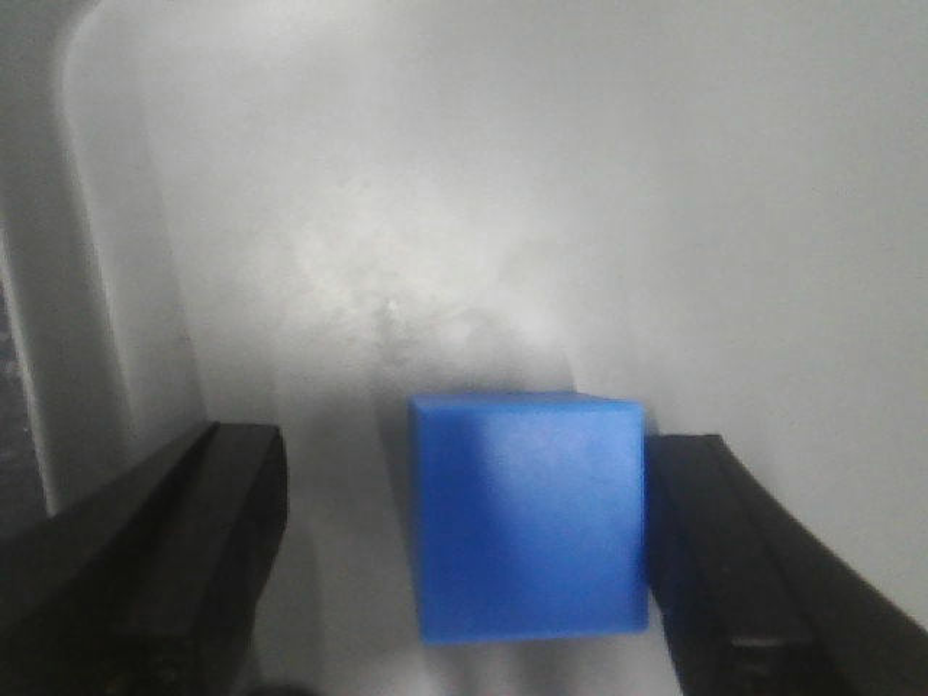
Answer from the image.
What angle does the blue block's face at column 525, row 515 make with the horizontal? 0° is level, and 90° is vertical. 4°
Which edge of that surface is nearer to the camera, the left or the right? the left edge
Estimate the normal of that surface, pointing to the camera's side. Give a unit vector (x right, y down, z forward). (0.08, -0.02, -1.00)
